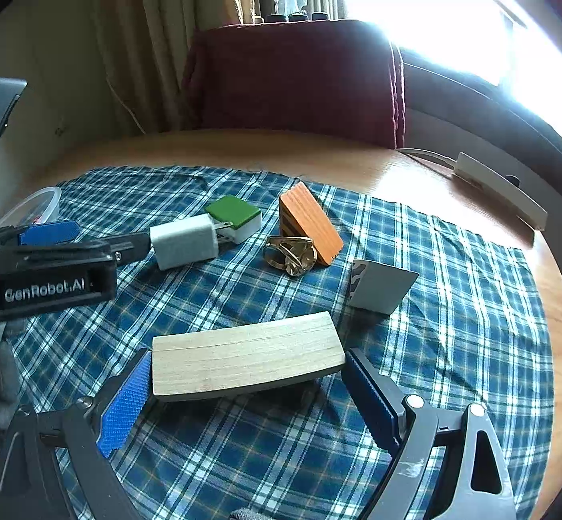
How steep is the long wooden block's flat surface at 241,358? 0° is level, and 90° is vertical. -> 3 degrees
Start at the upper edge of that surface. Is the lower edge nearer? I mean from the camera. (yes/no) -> Yes
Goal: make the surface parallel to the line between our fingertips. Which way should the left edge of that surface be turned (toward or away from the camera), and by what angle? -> Turn it 2 degrees toward the camera
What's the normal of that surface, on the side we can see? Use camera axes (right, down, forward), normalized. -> x=0.07, y=-0.70, z=-0.71
